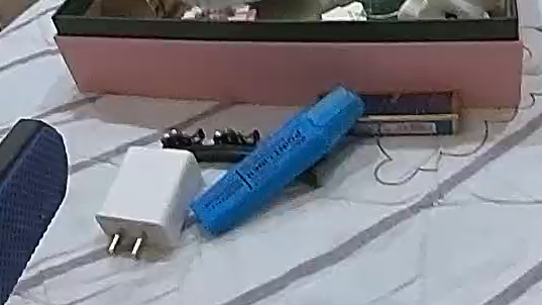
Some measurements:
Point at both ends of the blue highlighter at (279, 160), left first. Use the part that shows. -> (199, 223) and (357, 94)
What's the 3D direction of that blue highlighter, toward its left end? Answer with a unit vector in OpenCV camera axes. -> [-0.77, 0.63, -0.09]
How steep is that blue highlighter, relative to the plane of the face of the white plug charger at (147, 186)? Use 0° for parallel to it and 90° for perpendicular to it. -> 12°
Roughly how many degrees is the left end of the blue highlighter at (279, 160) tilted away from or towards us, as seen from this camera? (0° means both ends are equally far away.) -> towards by 5°
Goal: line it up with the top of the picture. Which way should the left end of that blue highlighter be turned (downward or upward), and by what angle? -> turn it up by 39°
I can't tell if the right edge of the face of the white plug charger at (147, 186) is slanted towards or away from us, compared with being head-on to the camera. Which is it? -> towards
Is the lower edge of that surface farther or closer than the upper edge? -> closer
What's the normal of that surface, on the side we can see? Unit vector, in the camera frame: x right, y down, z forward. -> [-0.20, -0.67, -0.72]
